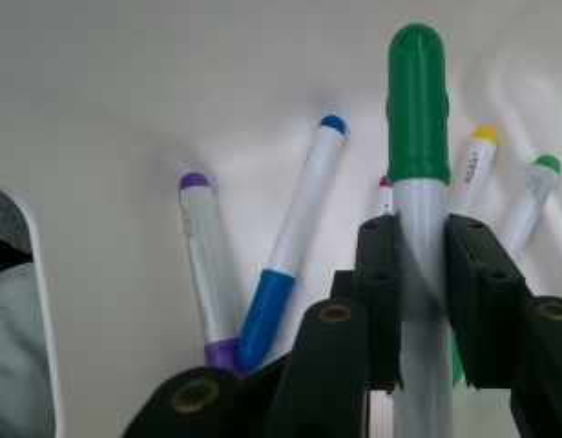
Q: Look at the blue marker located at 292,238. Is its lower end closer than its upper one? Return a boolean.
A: True
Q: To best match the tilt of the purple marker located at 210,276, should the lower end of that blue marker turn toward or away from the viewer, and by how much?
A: Turn it 4° toward the viewer.
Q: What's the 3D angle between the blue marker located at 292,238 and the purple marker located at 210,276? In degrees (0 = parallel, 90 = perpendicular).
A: 32°.
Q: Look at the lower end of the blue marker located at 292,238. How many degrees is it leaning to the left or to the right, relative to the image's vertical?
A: 21° left.
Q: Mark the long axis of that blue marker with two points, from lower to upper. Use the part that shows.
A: 243,369 and 338,117
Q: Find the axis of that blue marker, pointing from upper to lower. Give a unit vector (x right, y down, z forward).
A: x=-0.35, y=0.92, z=-0.17
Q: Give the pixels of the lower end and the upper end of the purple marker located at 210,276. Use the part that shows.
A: 228,380 and 192,173
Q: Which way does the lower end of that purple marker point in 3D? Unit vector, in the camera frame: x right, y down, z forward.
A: x=0.20, y=0.95, z=-0.26
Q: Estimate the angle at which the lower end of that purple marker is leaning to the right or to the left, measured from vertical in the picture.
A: 10° right.
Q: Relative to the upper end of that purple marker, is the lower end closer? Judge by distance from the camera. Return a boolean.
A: True
